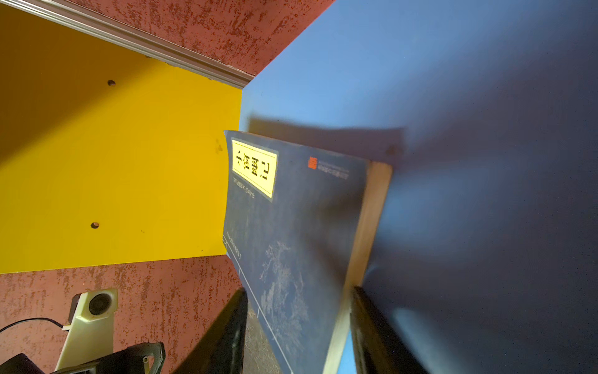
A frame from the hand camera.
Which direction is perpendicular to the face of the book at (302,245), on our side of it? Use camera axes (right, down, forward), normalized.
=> [-0.82, -0.05, -0.56]
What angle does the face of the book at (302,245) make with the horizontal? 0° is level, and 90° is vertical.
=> 1°.
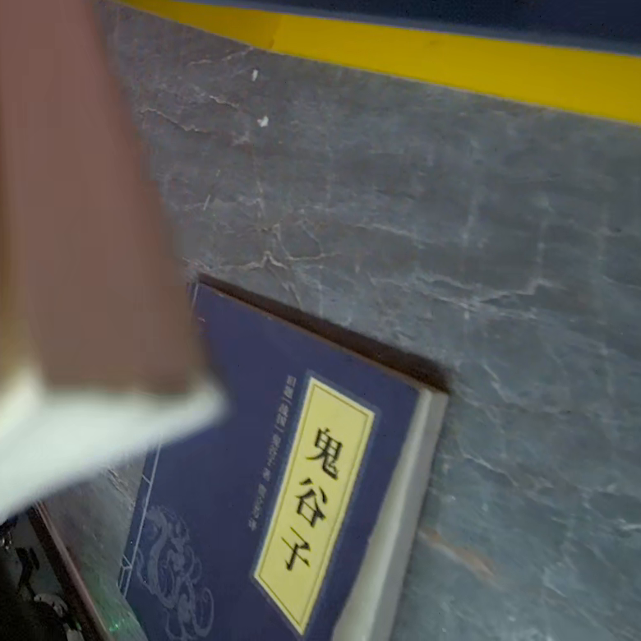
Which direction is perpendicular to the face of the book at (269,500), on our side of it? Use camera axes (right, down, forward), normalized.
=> [-0.68, -0.13, -0.72]
